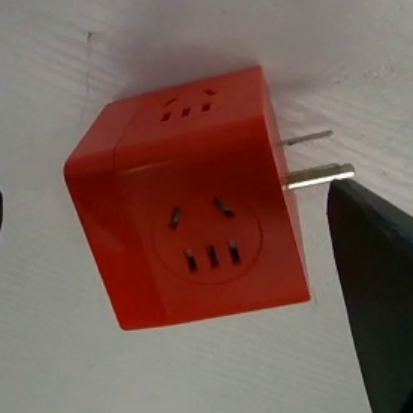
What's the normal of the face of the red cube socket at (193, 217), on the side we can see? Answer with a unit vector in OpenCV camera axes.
x=-0.07, y=0.48, z=-0.87

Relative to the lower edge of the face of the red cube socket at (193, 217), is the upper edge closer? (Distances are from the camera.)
Yes

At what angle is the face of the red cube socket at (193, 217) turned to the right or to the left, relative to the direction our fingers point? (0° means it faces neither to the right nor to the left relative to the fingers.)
To the left by 6 deg

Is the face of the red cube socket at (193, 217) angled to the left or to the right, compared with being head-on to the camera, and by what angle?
To the left by 6 deg

